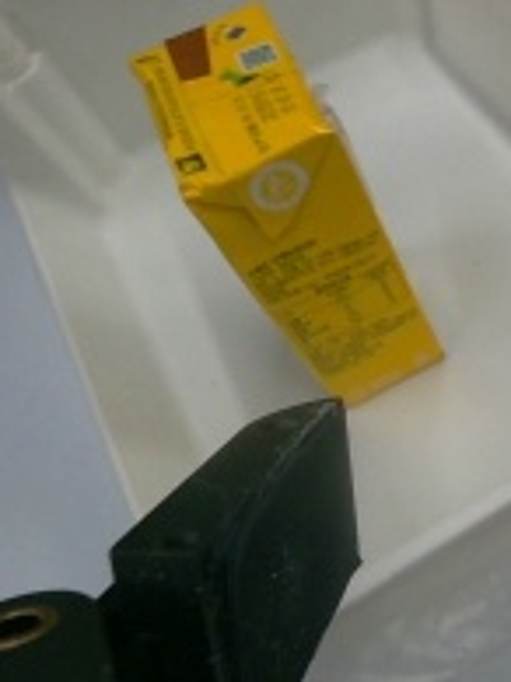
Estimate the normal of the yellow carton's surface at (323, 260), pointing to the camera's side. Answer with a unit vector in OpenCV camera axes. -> x=0.23, y=0.68, z=-0.70
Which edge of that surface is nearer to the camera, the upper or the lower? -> upper
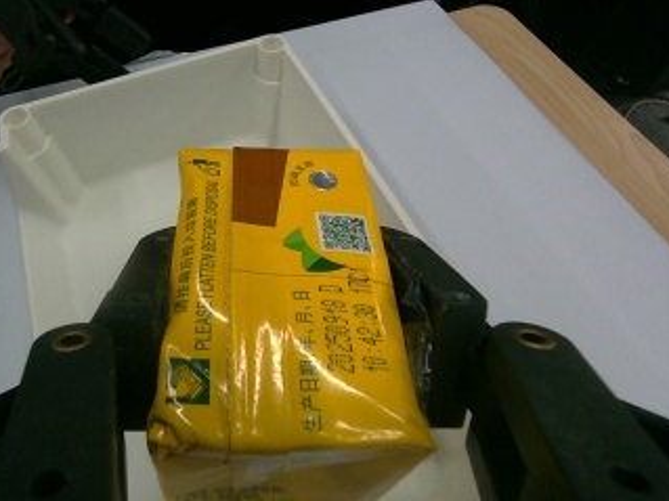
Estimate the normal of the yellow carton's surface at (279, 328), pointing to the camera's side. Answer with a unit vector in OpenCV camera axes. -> x=0.18, y=-0.54, z=-0.82
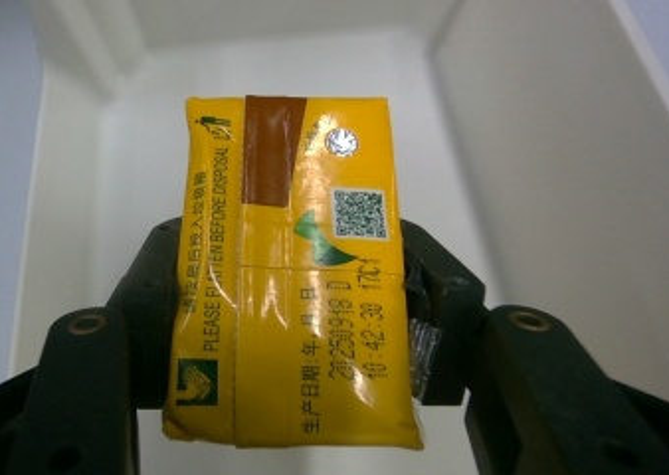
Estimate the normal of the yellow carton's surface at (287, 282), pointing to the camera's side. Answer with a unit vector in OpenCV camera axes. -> x=0.16, y=-0.31, z=-0.94
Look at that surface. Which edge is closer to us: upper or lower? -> lower
